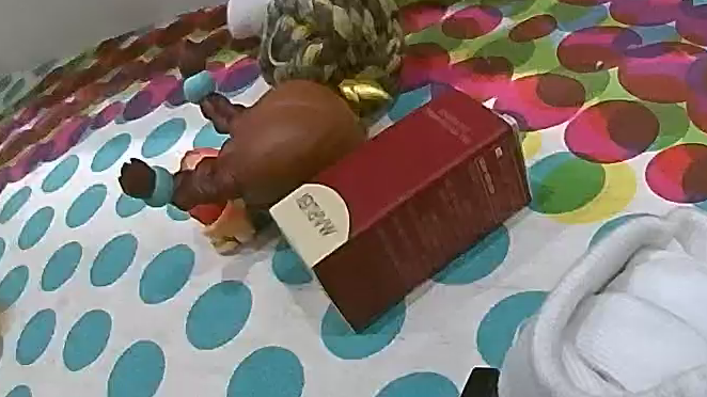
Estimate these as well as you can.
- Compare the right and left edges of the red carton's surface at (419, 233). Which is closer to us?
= the left edge
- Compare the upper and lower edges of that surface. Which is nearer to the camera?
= the upper edge
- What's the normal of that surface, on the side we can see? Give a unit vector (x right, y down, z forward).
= (0.42, 0.46, -0.78)
